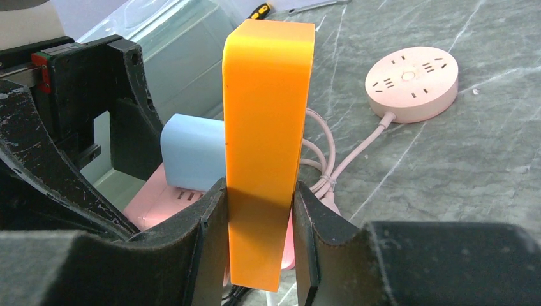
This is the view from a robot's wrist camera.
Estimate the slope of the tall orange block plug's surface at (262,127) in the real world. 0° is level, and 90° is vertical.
72°.
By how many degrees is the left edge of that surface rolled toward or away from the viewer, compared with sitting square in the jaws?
4° away.
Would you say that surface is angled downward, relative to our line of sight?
Yes.
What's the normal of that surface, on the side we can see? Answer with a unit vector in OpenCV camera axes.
[-0.09, 0.57, -0.81]
